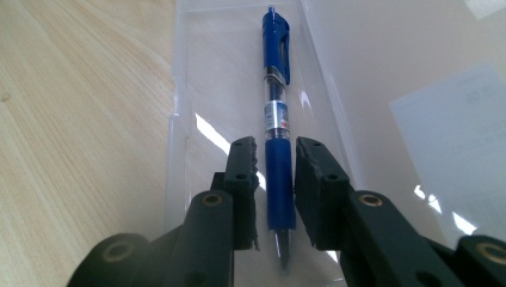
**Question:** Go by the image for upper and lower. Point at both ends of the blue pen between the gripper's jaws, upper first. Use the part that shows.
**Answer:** x=274, y=7 and x=282, y=272

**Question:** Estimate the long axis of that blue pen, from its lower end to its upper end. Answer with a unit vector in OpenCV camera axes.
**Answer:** (0.02, -0.89, 0.45)

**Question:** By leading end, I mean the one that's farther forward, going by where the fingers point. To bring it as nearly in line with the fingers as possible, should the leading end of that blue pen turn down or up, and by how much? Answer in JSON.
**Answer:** {"turn": "down", "degrees": 45}

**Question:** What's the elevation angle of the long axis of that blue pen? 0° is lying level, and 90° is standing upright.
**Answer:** 0°

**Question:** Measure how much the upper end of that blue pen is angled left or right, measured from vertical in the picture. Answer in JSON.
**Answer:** {"direction": "left", "degrees": 2}

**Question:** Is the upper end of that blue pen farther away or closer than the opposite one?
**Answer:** Farther away

